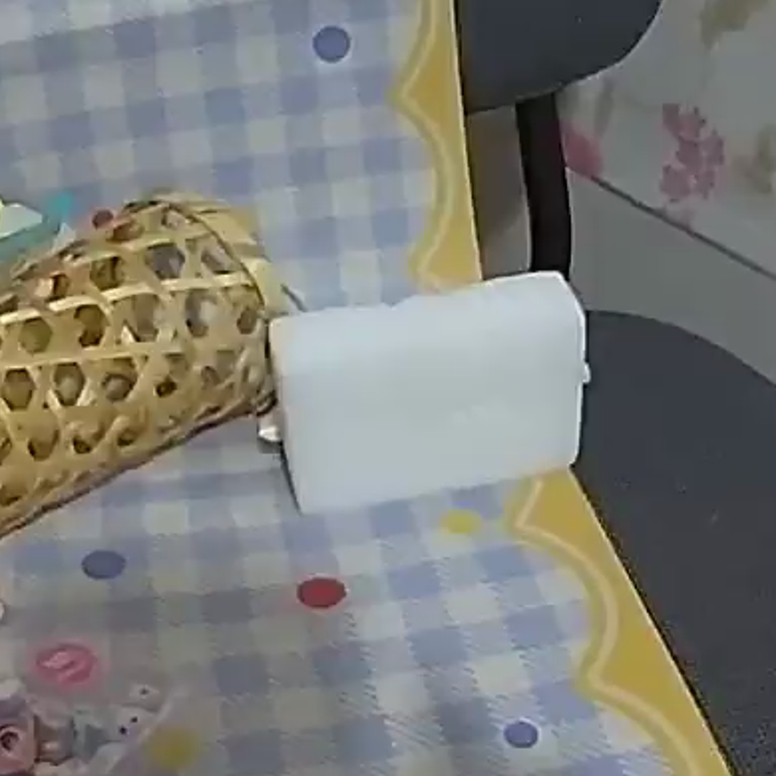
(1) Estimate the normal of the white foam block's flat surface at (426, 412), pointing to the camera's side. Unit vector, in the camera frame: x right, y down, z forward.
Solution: x=0.22, y=0.55, z=-0.81
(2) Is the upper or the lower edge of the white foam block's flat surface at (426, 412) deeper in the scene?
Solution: The lower edge
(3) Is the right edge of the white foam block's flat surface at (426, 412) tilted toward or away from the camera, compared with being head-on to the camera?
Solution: Away
